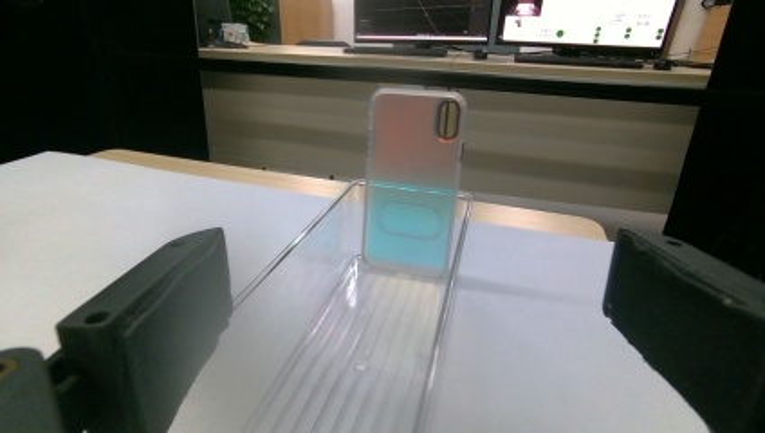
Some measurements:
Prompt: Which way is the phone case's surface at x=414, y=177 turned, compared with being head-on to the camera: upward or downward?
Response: down

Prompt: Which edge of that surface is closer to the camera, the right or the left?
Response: right

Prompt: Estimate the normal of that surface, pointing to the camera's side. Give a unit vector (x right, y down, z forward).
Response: (-0.23, 0.31, -0.92)

